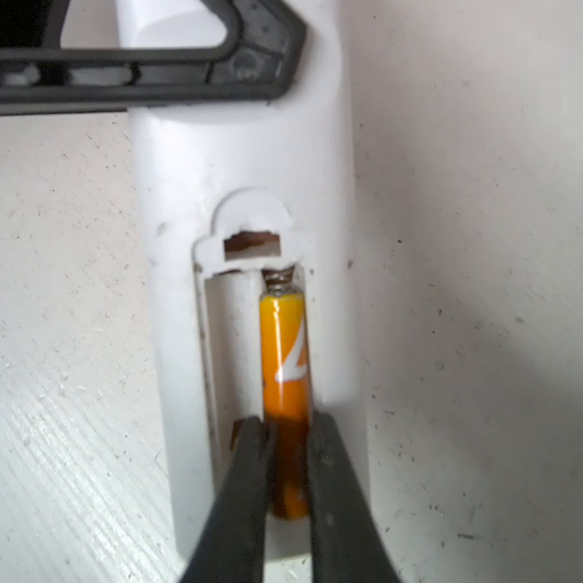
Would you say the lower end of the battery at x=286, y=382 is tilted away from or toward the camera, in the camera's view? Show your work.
Ends: lower x=291, y=519; upper x=282, y=267
Axis, upper to lower (right, down, forward): [0.04, 0.99, 0.13]
Result: away
